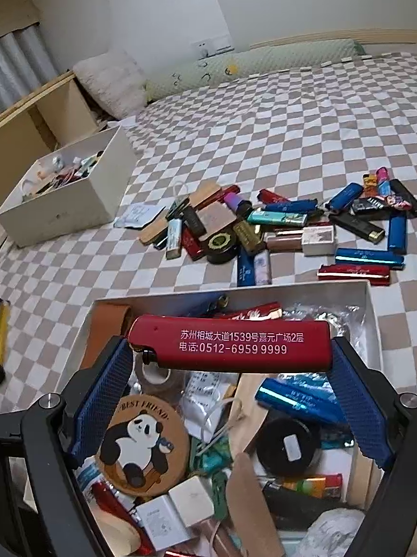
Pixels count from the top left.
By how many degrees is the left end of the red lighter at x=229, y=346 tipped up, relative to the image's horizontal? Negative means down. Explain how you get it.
Ends: left x=127, y=338; right x=331, y=348
Result: 3
